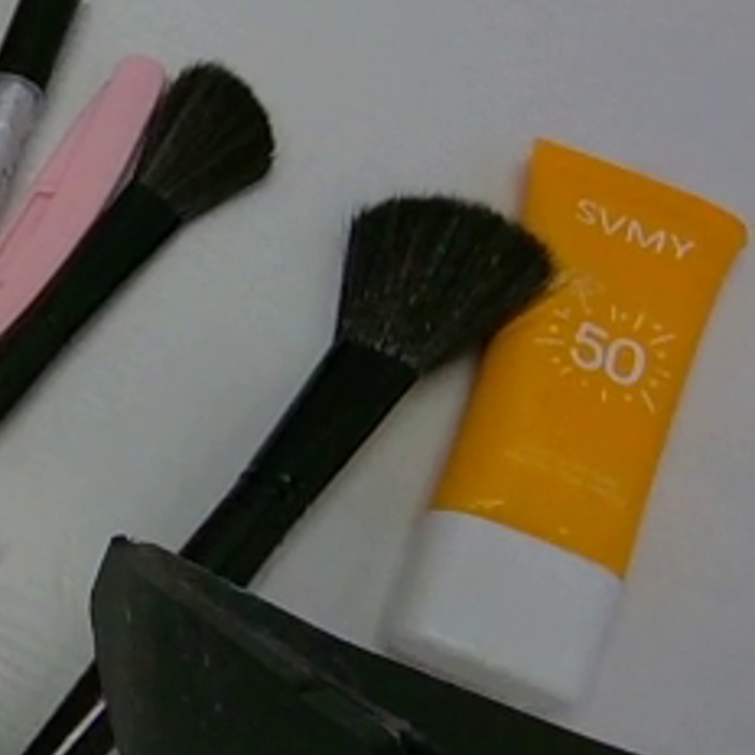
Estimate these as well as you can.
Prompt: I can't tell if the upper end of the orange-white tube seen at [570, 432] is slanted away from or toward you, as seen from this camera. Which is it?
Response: away

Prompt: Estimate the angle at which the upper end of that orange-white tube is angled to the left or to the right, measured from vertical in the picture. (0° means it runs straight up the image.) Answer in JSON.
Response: {"direction": "right", "degrees": 21}

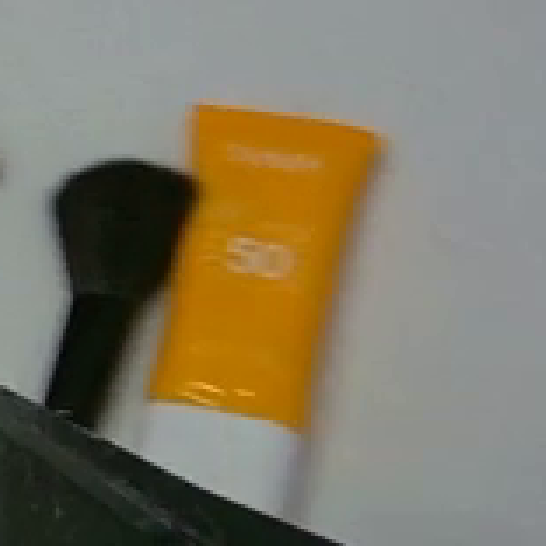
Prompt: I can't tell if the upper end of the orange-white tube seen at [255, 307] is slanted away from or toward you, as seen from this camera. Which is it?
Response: away

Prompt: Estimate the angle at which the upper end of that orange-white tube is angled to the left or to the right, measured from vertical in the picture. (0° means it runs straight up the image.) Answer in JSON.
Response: {"direction": "right", "degrees": 12}

